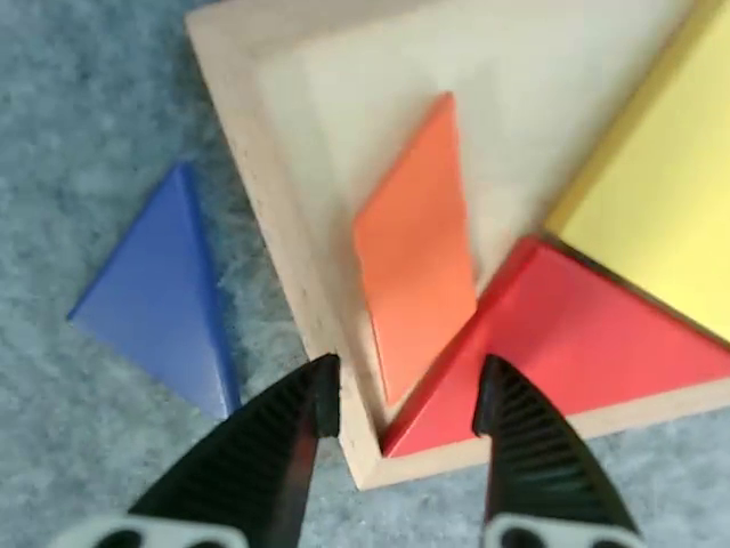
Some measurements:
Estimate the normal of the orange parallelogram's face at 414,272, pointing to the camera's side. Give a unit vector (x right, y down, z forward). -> x=0.05, y=0.32, z=-0.94
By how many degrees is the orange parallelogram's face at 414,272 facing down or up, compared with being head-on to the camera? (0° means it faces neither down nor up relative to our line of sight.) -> 19 degrees down
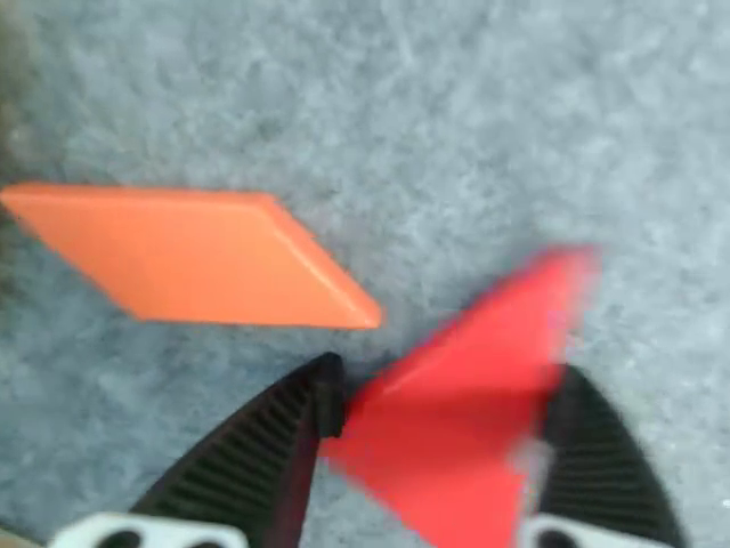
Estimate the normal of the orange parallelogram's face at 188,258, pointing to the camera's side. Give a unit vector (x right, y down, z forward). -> x=-0.06, y=0.42, z=-0.91
